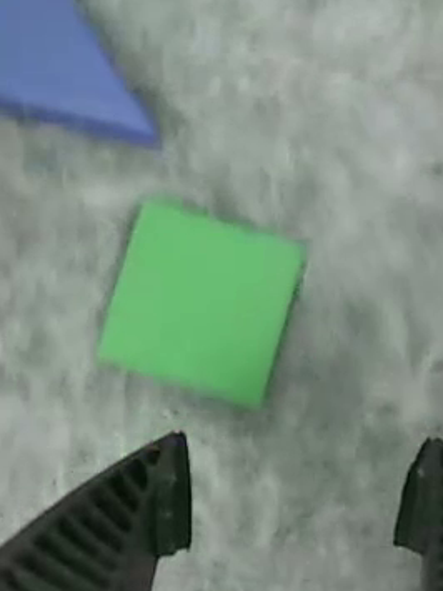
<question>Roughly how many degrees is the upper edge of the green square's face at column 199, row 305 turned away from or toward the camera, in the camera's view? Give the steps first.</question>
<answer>Normal (right, down, forward): (0.11, -0.15, -0.98)
Result: 8° away from the camera.</answer>
